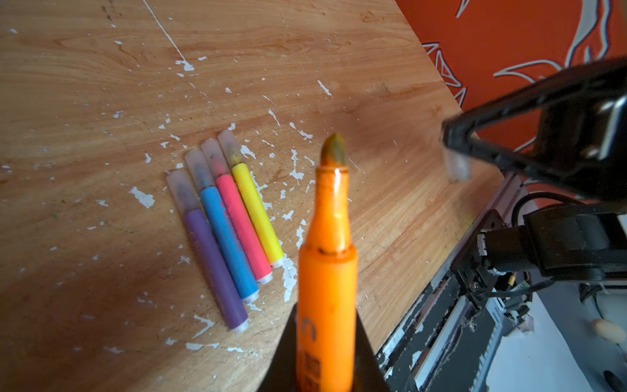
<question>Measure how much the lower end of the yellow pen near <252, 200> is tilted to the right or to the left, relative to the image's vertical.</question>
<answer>23° to the right</answer>
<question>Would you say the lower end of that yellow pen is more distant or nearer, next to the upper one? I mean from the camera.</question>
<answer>nearer</answer>
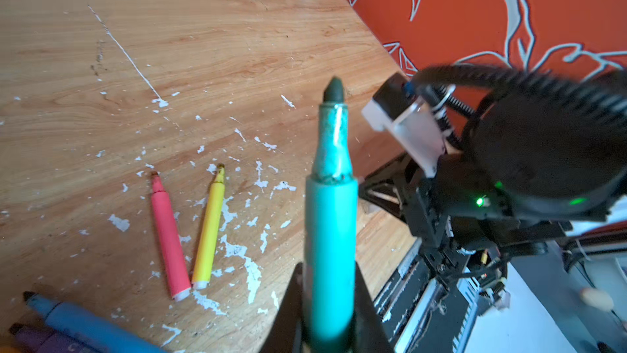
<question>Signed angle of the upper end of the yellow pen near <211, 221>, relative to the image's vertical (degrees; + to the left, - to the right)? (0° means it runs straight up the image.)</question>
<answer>-10</answer>
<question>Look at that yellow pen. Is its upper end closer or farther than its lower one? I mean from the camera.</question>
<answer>farther</answer>
